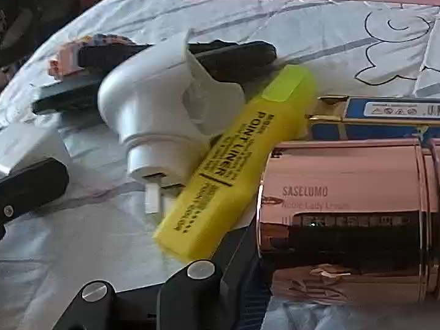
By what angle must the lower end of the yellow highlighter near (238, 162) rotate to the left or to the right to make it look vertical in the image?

Turn it right by 35 degrees.

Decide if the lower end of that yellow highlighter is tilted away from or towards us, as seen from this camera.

Towards.

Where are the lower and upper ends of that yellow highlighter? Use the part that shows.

(174, 257) and (307, 70)

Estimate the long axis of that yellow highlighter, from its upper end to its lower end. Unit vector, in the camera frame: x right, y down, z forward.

[-0.55, 0.72, -0.42]

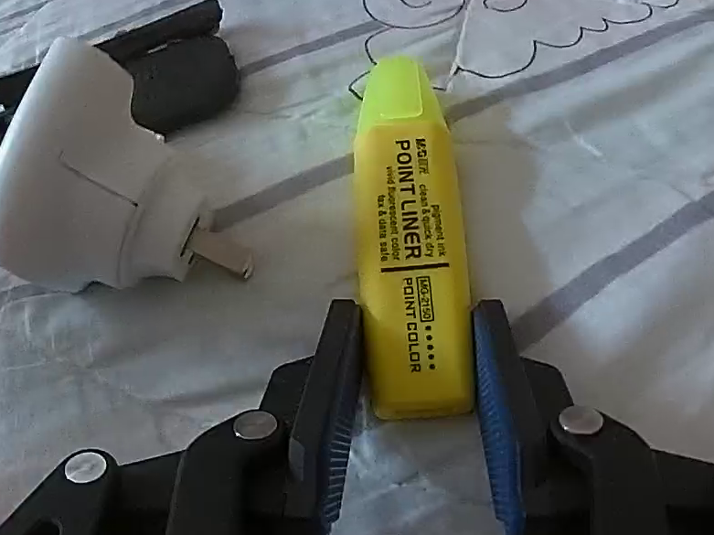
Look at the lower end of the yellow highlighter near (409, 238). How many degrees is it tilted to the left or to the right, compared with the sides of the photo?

Right by 5 degrees.

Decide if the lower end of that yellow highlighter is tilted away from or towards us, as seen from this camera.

Towards.

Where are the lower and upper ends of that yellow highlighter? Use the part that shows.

(426, 419) and (393, 56)

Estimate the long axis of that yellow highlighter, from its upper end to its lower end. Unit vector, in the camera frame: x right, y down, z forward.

[0.04, 0.93, -0.37]

